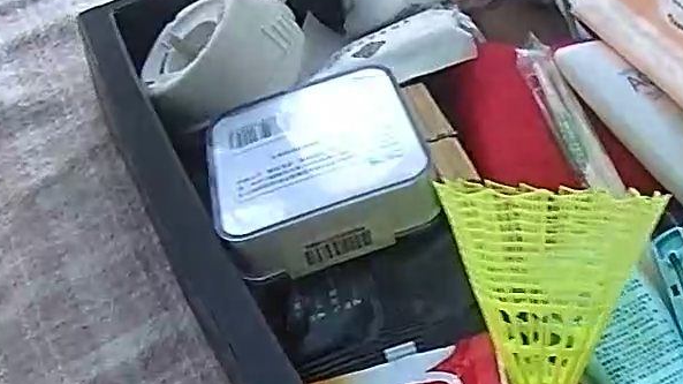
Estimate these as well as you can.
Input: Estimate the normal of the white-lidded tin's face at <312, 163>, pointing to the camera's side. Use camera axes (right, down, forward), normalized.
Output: x=-0.22, y=-0.71, z=-0.67
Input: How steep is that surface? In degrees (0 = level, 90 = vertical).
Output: 18 degrees
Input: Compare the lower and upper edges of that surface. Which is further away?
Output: upper
